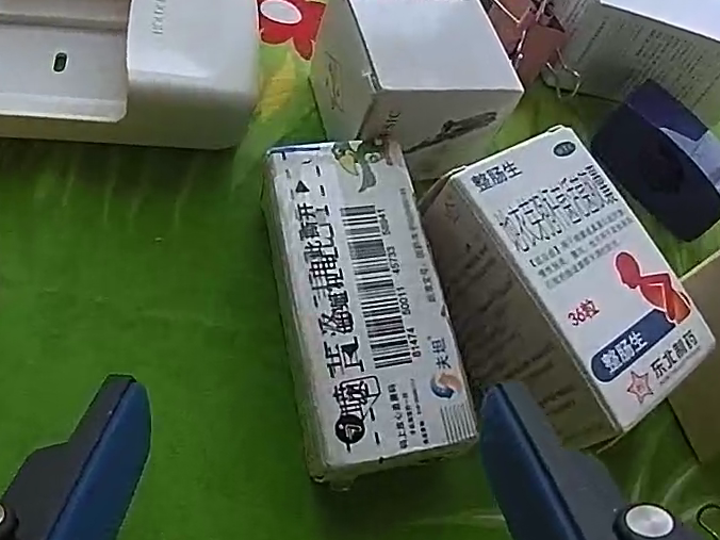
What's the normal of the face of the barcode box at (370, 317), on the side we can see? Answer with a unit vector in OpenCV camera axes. [0.22, -0.38, -0.90]
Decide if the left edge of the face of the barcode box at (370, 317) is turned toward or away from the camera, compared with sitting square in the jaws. toward
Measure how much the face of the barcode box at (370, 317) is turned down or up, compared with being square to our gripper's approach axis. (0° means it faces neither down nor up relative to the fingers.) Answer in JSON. {"direction": "up", "degrees": 43}
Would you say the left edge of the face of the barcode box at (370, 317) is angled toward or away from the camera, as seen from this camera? toward
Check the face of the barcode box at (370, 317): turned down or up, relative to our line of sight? up
